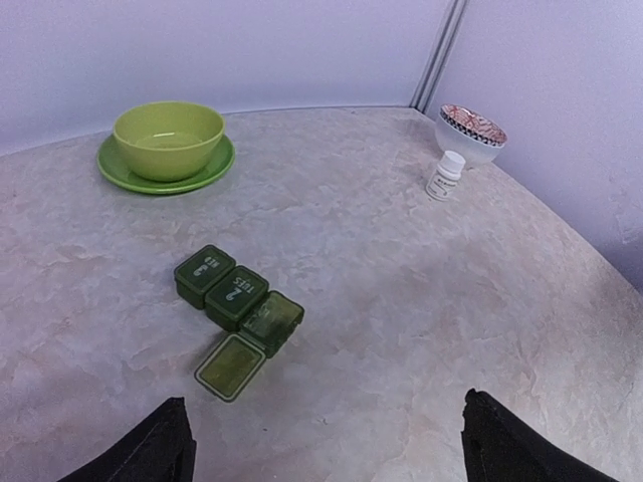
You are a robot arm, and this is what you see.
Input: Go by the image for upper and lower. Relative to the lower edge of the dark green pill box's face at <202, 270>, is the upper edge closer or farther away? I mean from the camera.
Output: Farther away
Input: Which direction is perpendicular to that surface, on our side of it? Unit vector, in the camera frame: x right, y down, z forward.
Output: (0.25, -0.71, -0.66)
